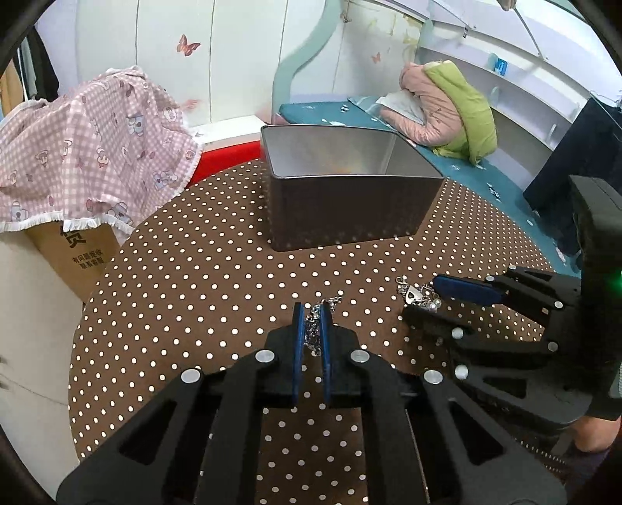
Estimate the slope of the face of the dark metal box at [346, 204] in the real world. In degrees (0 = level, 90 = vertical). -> 90°
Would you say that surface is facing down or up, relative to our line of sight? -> down
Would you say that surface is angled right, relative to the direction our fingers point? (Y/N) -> Y
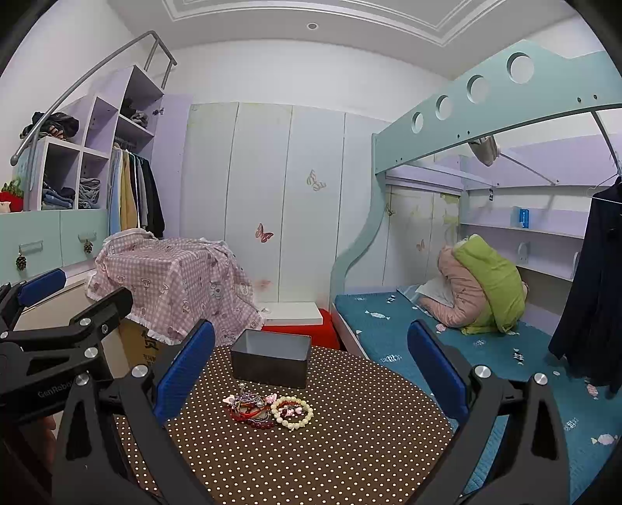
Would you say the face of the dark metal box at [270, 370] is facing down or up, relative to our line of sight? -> down
